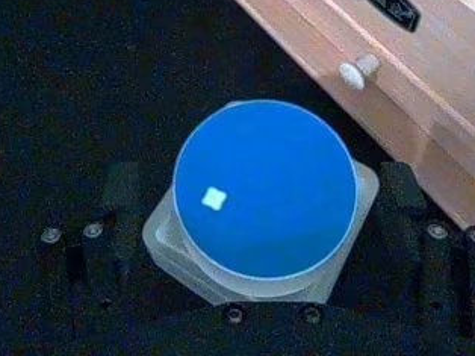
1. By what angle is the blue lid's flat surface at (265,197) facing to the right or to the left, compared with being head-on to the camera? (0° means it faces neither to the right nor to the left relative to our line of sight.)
0 deg
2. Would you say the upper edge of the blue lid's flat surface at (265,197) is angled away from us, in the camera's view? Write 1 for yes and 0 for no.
1
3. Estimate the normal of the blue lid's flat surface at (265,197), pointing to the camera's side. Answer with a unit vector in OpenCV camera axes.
x=-0.03, y=-0.35, z=-0.93
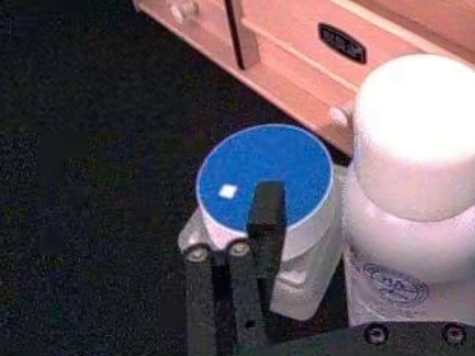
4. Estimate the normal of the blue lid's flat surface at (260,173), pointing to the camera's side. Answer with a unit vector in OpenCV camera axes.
x=-0.18, y=-0.61, z=-0.77
